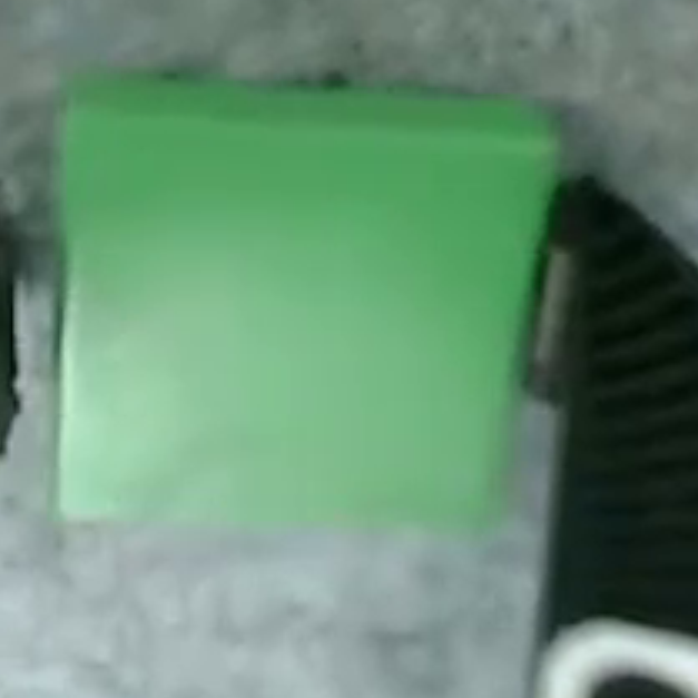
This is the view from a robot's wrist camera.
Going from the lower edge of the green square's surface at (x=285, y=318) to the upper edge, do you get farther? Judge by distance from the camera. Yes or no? No.
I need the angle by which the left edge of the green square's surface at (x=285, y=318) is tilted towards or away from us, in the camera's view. 4 degrees towards.
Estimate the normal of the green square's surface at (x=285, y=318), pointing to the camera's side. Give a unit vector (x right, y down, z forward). x=0.10, y=0.54, z=-0.83
